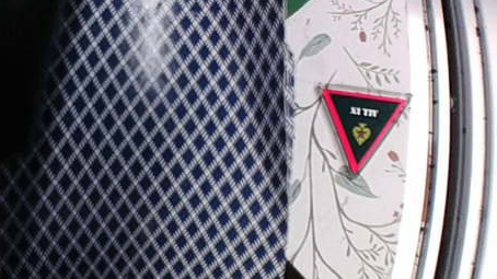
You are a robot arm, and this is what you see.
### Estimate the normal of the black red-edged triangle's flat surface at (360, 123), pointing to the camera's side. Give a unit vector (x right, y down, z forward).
x=-0.10, y=-0.18, z=-0.98

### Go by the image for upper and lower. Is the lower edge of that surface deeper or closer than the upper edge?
Closer.

